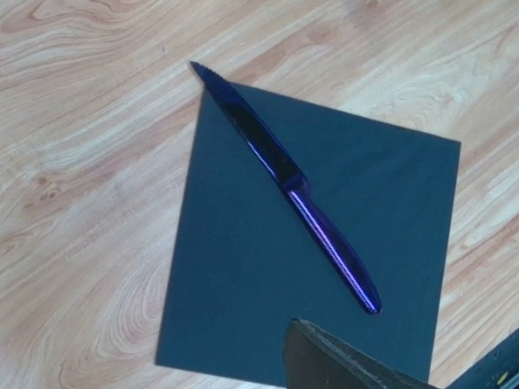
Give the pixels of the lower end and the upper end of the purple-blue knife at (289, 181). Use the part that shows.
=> (381, 310) and (198, 55)
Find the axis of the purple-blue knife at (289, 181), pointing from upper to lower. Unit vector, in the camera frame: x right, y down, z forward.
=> [0.58, 0.81, 0.09]
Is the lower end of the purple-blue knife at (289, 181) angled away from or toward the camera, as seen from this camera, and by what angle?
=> Away by 6 degrees.
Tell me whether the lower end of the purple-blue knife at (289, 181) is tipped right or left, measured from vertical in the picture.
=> Right.
